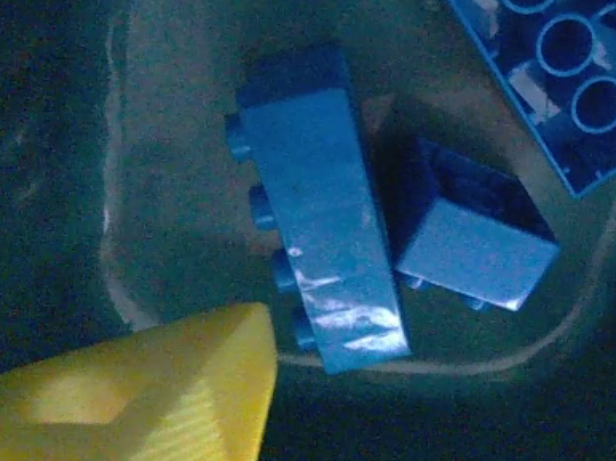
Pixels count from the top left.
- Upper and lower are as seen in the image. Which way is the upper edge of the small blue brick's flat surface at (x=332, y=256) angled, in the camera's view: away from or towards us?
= Towards
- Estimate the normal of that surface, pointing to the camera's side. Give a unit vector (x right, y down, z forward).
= [-0.01, 0.53, -0.85]
